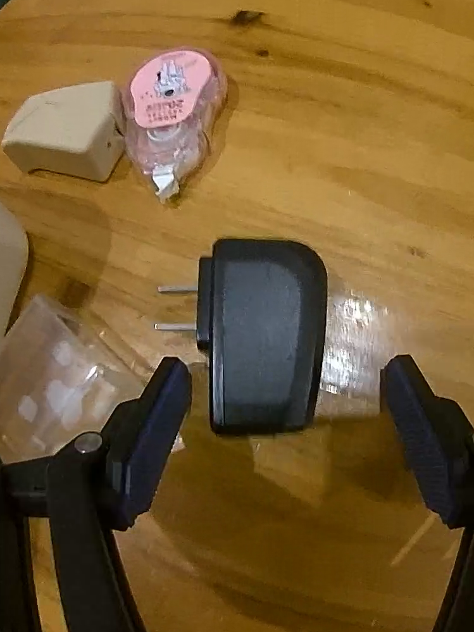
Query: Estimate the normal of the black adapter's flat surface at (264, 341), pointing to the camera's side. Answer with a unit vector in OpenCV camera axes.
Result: [-0.13, -0.22, -0.97]
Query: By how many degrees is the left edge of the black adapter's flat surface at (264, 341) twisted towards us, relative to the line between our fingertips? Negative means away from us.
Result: -1
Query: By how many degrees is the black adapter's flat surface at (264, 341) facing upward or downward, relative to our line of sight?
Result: up by 9°
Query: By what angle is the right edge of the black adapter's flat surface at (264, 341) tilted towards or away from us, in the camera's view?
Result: towards by 4°
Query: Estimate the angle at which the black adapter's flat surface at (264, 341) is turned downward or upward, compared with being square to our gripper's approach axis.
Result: up by 35°
